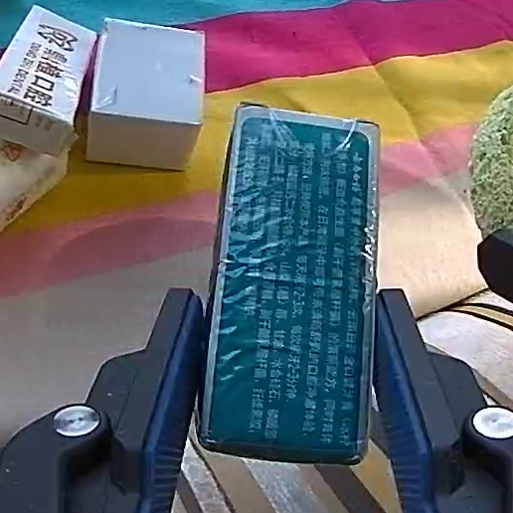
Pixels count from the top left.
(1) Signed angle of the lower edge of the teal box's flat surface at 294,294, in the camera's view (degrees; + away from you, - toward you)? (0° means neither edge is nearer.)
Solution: -12
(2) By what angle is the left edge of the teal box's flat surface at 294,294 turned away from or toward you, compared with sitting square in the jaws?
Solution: toward me by 8 deg
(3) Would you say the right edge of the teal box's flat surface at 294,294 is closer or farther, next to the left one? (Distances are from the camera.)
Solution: farther
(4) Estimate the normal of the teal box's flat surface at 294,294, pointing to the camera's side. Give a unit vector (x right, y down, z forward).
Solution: [0.11, -0.27, -0.96]
